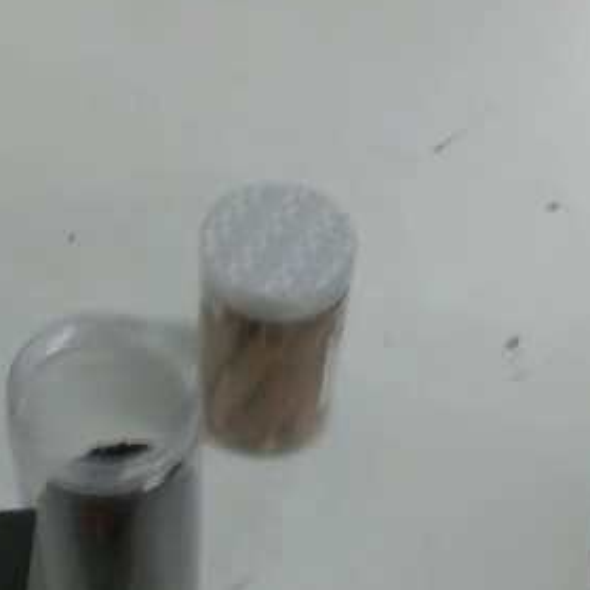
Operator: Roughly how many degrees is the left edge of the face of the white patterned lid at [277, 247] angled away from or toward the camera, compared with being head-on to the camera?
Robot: toward by 5 degrees
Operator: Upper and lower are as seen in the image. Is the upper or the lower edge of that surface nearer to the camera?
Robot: lower
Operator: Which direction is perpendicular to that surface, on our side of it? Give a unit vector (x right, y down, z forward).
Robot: [0.08, -0.63, -0.77]
